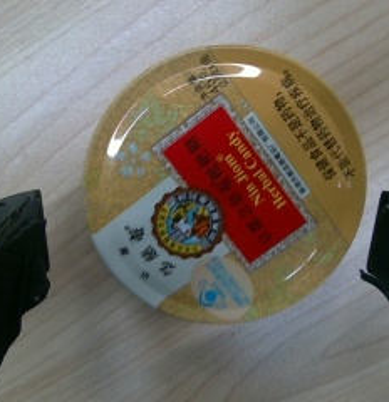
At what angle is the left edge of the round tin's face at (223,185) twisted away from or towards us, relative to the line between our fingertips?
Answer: 0 degrees
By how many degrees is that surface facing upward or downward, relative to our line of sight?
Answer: downward by 9 degrees
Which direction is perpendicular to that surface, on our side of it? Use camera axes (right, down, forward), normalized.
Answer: x=0.07, y=0.20, z=-0.98
